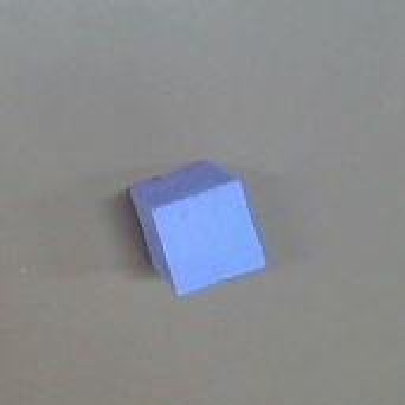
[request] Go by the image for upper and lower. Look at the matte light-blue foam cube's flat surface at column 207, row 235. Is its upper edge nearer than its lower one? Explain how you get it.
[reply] Normal (right, down, forward): x=0.26, y=0.24, z=-0.93
Result: yes
